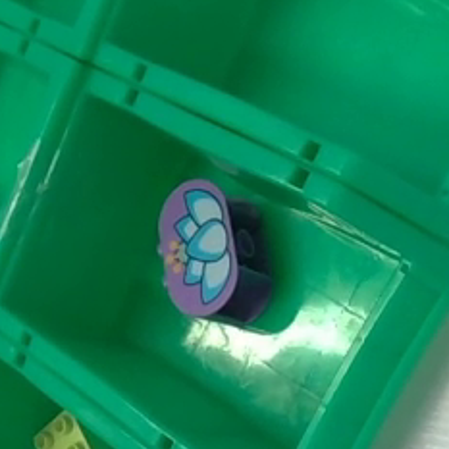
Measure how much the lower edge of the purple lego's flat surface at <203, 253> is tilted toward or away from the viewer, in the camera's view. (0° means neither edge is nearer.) 14 deg toward.
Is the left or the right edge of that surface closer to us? Right.
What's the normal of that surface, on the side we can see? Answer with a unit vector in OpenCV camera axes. x=-0.52, y=-0.24, z=-0.82
